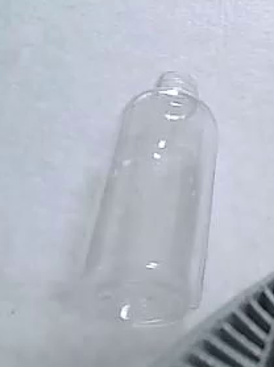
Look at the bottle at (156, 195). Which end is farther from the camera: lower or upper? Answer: The upper end.
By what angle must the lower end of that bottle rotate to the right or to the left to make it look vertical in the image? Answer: Turn it 10 degrees to the right.
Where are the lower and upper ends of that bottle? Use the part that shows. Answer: (134, 324) and (176, 73)
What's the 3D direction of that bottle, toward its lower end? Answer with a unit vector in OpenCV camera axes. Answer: (-0.14, 0.78, -0.62)
